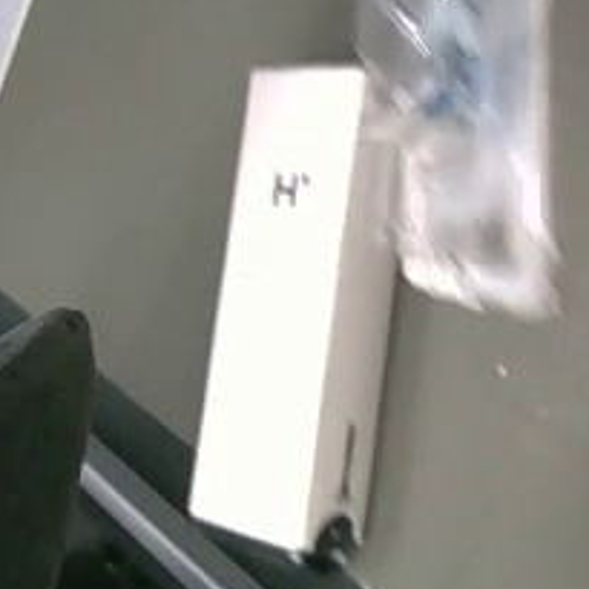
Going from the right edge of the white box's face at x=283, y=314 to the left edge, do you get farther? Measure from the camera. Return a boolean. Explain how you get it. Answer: Normal (right, down, forward): (-0.66, -0.08, -0.75)
Result: True
